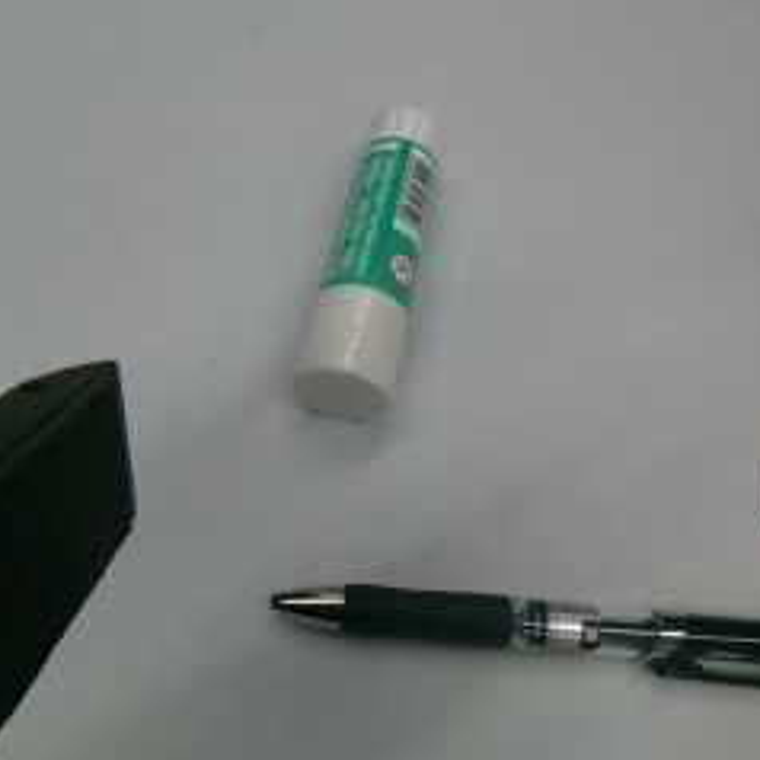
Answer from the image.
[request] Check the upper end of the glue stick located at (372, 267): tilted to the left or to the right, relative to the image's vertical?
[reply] right
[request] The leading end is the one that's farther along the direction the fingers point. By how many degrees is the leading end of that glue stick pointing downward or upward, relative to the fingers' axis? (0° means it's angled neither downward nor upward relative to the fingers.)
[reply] 44° up
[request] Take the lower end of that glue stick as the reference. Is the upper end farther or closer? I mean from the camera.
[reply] farther
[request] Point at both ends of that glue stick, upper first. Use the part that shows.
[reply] (409, 108) and (337, 417)
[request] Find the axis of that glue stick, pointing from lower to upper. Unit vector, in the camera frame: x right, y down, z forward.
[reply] (0.18, -0.87, 0.46)
